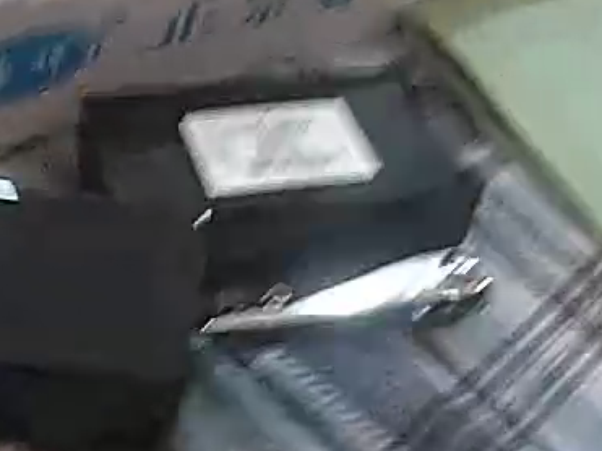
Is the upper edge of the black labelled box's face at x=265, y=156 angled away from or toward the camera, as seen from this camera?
Away

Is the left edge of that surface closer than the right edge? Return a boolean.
True

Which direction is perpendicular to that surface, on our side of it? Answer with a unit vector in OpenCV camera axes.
[0.20, -0.67, -0.72]

